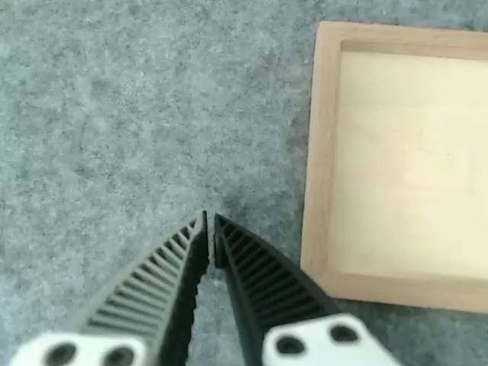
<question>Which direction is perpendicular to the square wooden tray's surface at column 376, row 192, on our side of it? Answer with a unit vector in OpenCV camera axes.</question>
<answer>x=-0.08, y=-0.18, z=-0.98</answer>
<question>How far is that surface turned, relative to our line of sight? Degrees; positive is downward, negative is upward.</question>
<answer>-9</answer>
